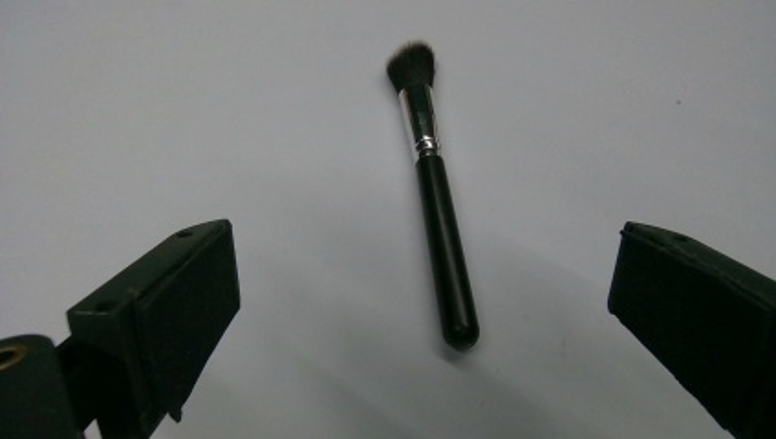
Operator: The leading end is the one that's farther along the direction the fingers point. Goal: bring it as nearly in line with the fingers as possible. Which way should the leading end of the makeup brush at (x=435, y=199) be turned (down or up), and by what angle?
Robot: Turn it 39° down
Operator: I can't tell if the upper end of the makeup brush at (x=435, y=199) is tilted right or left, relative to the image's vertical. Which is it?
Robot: Left
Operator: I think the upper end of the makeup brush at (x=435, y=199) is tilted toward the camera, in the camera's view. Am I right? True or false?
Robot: False
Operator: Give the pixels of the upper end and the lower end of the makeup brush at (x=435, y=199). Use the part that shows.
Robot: (x=407, y=44) and (x=463, y=350)
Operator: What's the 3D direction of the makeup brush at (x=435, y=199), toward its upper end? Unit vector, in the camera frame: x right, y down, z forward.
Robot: x=-0.08, y=-0.83, z=0.55
